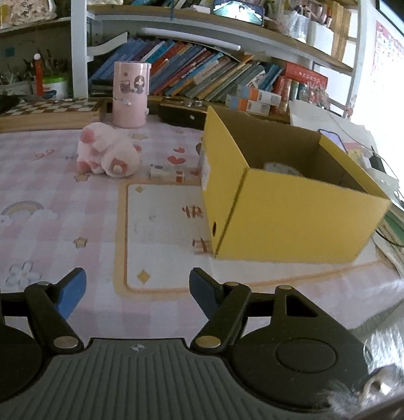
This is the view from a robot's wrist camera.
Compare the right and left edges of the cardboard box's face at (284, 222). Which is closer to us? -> Left
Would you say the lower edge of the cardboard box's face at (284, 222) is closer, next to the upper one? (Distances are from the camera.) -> No
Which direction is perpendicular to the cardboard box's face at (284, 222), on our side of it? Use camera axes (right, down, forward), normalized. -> [0.09, 0.64, -0.76]
